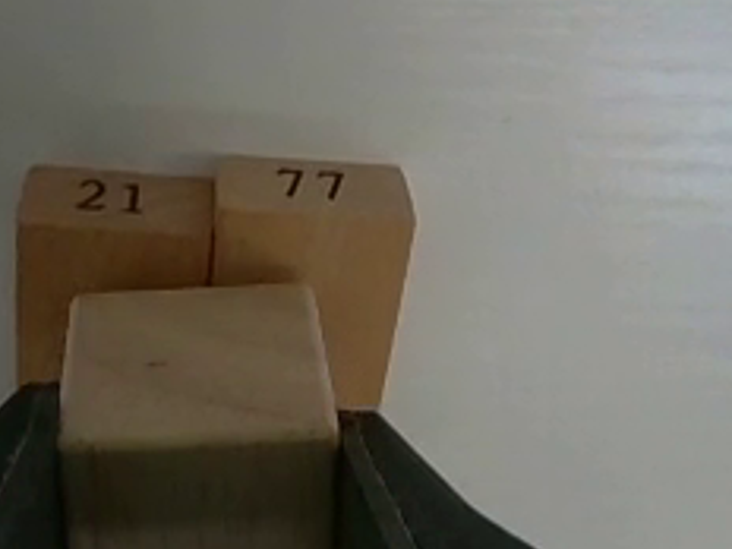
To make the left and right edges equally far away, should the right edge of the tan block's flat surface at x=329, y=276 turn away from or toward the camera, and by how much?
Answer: turn it 7 deg toward the camera
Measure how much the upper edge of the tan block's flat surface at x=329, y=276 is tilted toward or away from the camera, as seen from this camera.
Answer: 30 deg toward
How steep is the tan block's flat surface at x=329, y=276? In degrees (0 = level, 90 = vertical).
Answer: 5 deg
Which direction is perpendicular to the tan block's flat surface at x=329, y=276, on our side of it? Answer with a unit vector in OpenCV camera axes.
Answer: x=0.13, y=0.49, z=-0.86
